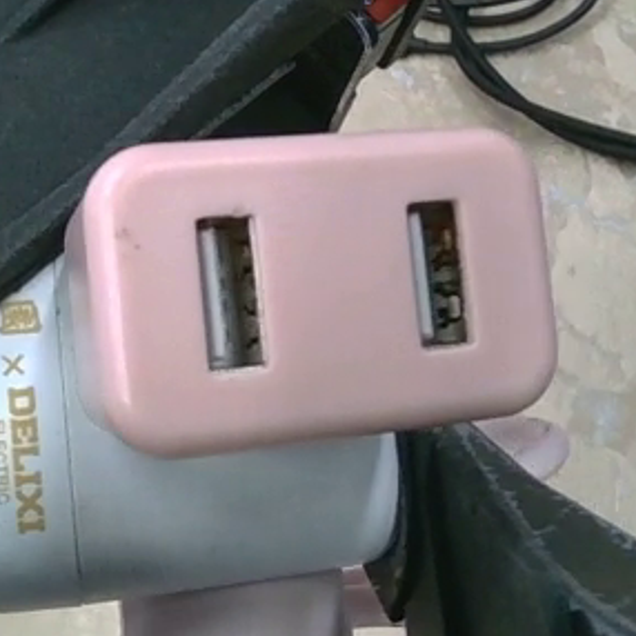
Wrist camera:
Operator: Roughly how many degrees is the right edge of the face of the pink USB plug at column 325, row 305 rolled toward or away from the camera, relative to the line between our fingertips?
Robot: 8 deg away
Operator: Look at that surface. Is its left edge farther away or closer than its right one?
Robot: closer
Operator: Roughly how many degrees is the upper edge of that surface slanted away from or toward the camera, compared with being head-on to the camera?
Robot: 0 deg
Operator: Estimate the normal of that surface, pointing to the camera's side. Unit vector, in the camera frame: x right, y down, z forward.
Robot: (0.21, 0.02, -0.98)
